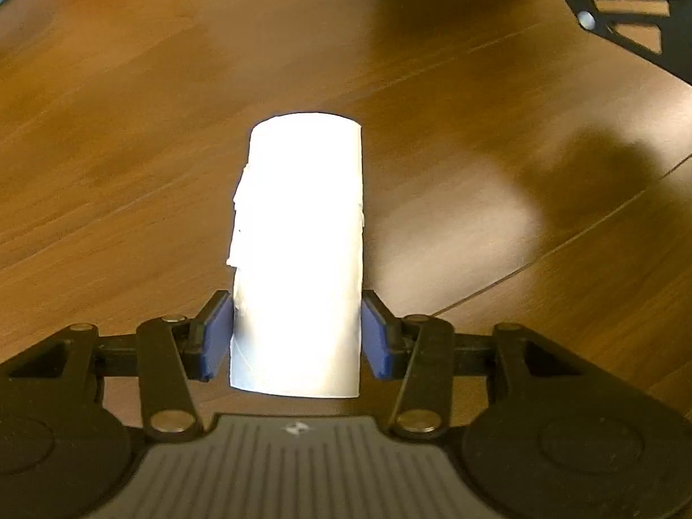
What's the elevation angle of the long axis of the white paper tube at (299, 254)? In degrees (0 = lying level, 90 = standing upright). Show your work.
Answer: Ends: upper (302, 112); lower (296, 396)
Axis, lower to upper (right, down, forward): [-0.01, -0.98, 0.19]
Up: [-0.13, -0.24, -0.96]
Result: 3°
